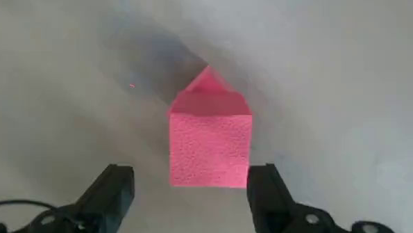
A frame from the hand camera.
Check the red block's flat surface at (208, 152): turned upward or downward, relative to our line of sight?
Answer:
Down
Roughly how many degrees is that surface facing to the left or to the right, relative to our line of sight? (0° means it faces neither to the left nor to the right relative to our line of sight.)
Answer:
0 degrees
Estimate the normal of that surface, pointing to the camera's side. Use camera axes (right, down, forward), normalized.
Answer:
(-0.01, 0.32, -0.95)
